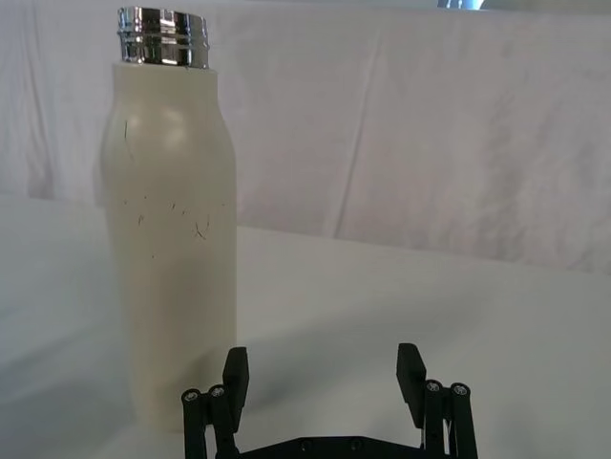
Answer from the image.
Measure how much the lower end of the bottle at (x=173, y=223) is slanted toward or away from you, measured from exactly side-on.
21 degrees away
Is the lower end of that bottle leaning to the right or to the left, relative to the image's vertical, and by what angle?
3 degrees right
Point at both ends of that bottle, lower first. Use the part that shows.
(x=185, y=428) and (x=161, y=9)
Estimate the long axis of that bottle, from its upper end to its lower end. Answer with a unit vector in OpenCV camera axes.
(-0.05, 0.96, 0.29)
